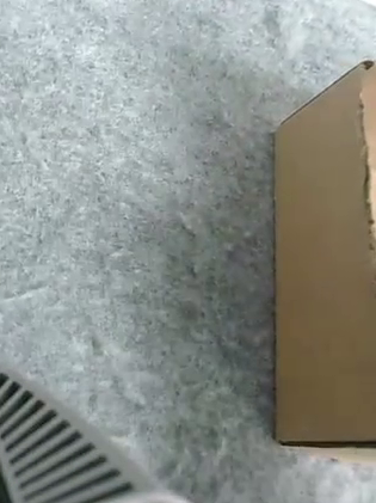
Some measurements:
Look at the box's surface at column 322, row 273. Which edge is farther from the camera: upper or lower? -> upper
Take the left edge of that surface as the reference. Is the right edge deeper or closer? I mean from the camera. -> closer
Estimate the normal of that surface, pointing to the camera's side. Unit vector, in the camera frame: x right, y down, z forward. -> [-0.84, -0.27, -0.46]
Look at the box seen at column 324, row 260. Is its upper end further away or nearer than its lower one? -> further away
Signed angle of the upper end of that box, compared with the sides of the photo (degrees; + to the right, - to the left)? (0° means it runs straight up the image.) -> 0
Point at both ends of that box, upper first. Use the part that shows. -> column 323, row 68 and column 323, row 449
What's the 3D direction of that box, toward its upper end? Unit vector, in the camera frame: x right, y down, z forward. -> [0.07, -0.91, 0.41]
